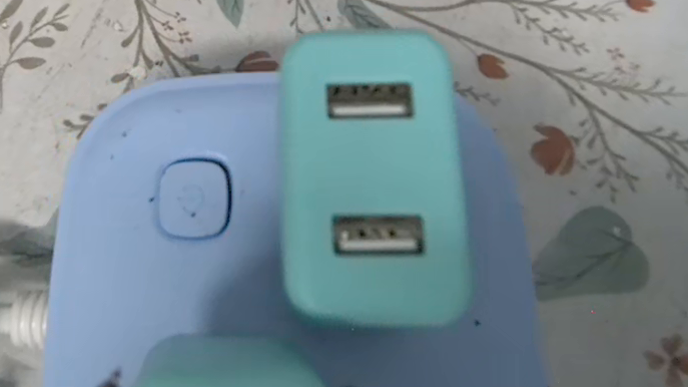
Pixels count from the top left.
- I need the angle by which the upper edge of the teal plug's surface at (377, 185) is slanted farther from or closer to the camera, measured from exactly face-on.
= 6 deg farther from the camera
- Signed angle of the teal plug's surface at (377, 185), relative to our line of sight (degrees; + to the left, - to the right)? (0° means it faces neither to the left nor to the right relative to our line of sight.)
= -7
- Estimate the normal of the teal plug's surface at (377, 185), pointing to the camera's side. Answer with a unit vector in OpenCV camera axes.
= (0.08, -0.08, -0.99)
